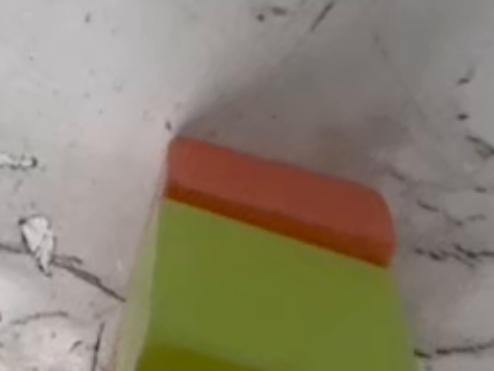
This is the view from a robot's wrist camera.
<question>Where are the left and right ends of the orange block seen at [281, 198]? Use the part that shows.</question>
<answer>[164, 163] and [399, 234]</answer>
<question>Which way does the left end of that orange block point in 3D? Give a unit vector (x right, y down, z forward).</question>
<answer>[-0.96, -0.27, -0.11]</answer>
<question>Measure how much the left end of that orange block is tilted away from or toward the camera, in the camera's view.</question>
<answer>8 deg toward</answer>
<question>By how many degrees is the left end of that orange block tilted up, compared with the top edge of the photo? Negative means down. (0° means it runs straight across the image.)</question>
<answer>17</answer>
